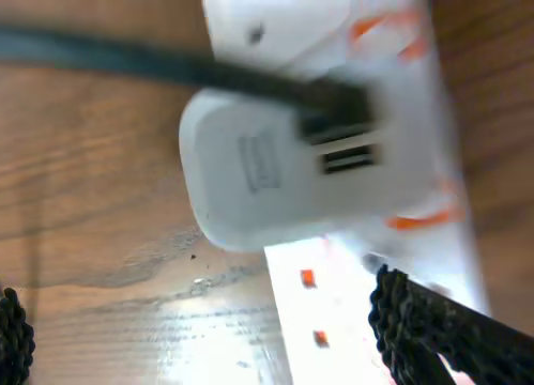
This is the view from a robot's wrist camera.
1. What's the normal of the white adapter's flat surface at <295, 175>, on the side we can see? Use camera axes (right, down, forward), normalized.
[-0.10, 0.11, -0.99]
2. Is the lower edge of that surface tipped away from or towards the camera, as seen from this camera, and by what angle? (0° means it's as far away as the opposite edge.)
4° away from the camera
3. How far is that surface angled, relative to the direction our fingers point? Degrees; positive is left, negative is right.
19
